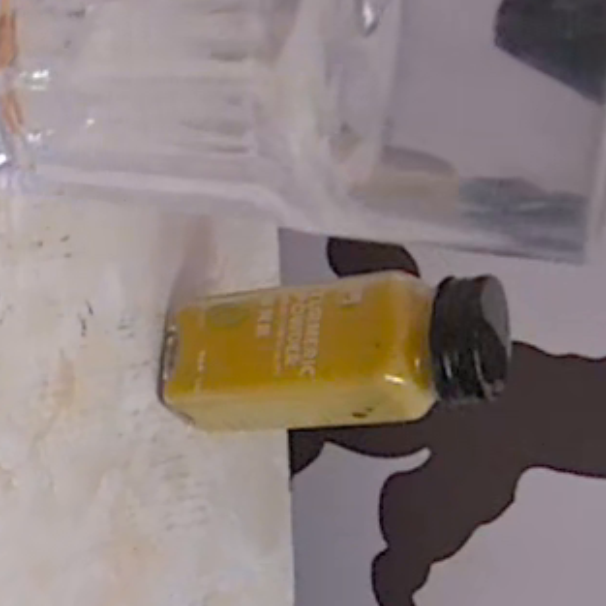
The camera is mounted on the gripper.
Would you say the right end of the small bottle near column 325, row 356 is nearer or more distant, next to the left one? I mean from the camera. Nearer.
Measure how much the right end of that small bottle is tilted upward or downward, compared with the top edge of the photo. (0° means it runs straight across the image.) 6° up.
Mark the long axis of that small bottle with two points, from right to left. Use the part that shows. column 510, row 337 and column 161, row 374
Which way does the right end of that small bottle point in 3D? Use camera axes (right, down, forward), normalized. [0.95, -0.09, -0.31]
